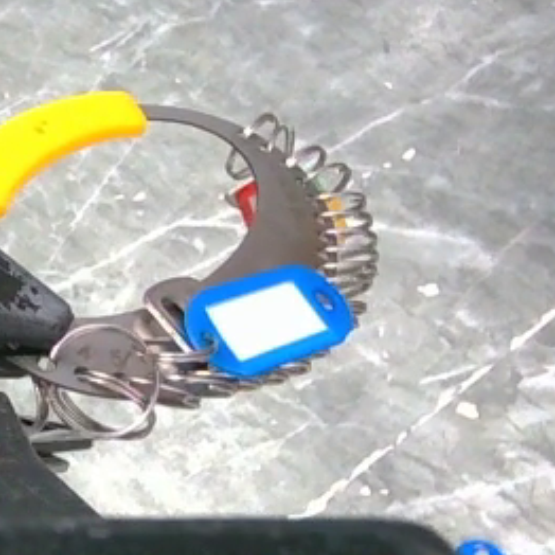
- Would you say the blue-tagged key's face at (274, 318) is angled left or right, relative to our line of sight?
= Right
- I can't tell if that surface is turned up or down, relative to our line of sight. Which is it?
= Up
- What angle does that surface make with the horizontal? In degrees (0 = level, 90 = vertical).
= 52 degrees
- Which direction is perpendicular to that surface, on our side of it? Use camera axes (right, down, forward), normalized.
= (0.52, -0.52, -0.68)
